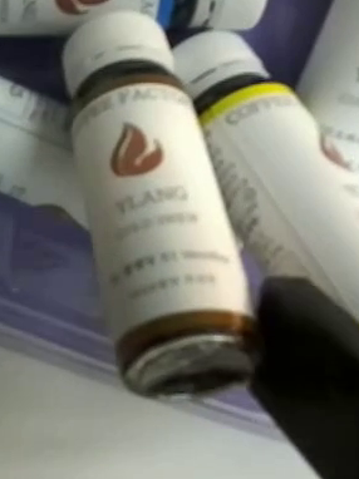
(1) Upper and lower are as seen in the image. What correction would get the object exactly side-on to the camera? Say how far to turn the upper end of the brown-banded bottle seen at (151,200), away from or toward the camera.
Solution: turn it toward the camera by 31°
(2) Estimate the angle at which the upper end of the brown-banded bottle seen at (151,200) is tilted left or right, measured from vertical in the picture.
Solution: left by 11°
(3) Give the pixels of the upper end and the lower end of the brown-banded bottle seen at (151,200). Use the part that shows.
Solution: (113,9) and (190,396)
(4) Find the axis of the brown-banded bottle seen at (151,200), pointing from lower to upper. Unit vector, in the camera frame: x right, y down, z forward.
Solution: [-0.17, -0.87, 0.46]
